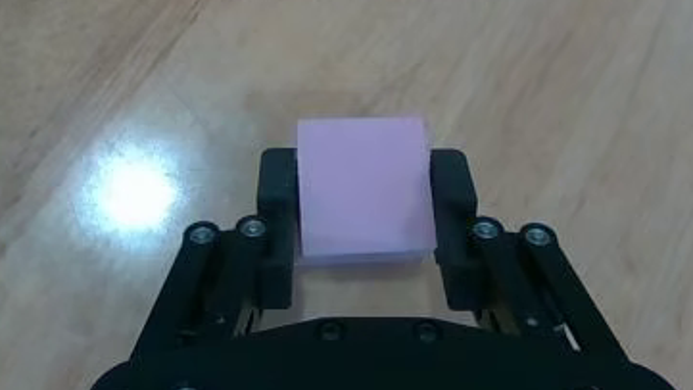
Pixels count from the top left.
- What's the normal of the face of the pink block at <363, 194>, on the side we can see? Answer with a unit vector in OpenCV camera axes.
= x=0.08, y=-0.17, z=-0.98
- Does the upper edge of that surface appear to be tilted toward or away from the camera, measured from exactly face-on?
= away
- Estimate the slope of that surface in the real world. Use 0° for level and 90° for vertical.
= 4 degrees
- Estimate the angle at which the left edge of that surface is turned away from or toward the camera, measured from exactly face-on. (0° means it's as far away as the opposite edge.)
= toward by 6 degrees
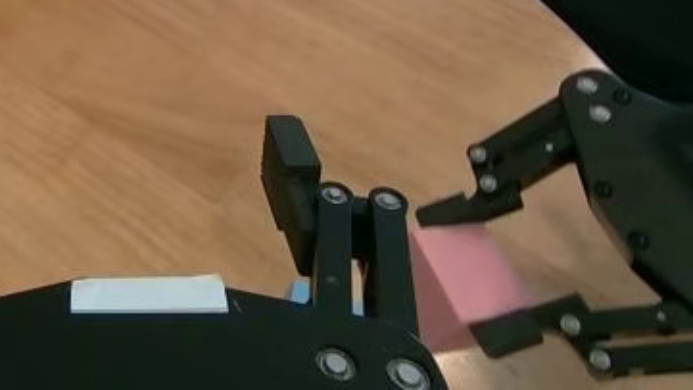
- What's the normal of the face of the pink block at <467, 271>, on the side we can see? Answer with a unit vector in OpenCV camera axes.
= x=0.37, y=-0.51, z=-0.78
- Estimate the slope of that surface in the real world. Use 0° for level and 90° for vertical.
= 3 degrees
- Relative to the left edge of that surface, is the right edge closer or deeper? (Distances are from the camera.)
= deeper
